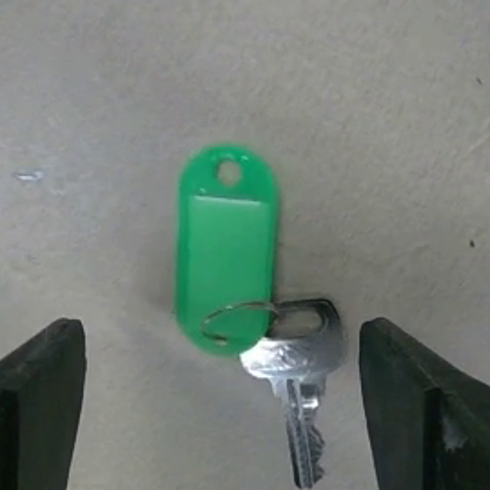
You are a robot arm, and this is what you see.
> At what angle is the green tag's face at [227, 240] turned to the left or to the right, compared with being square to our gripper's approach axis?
To the left by 14°
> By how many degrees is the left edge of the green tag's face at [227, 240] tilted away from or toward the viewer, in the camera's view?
Away from the viewer by 11°
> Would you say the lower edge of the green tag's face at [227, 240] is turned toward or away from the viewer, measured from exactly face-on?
Away from the viewer
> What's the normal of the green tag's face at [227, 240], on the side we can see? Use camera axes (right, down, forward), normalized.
(-0.17, 0.22, -0.96)
